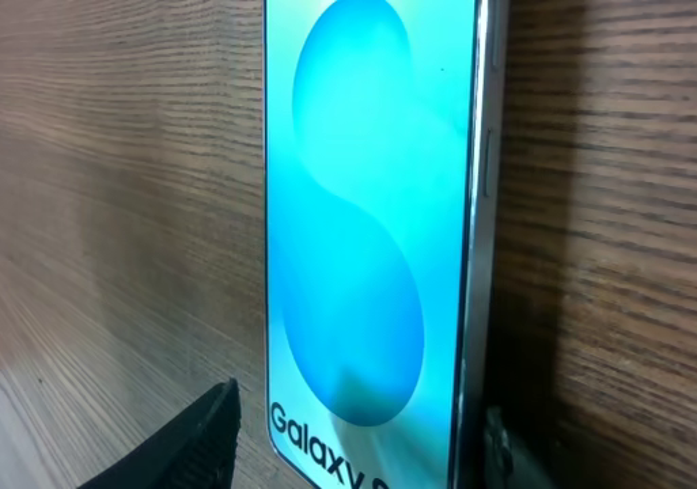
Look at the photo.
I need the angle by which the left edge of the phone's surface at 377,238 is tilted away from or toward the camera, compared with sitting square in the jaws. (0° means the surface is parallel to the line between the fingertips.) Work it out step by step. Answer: Normal (right, down, forward): (-0.70, 0.08, -0.71)
Line between the fingertips: (1.00, 0.01, -0.02)
Result: Away from the camera by 43 deg
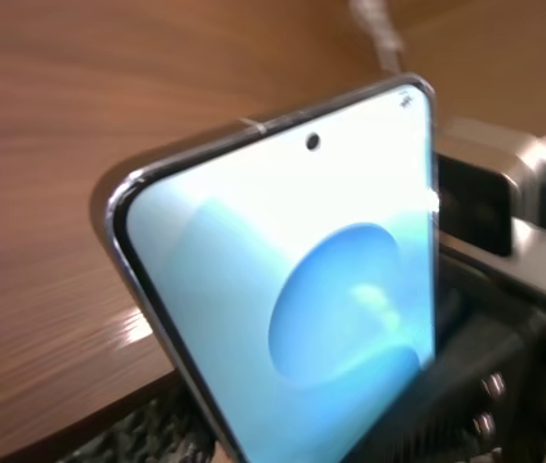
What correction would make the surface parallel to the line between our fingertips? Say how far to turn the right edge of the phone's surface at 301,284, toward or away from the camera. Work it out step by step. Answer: Normal (right, down, forward): (0.56, 0.31, -0.77)
Line between the fingertips: (0.95, 0.01, -0.32)
Result: Turn it toward the camera by 51 deg
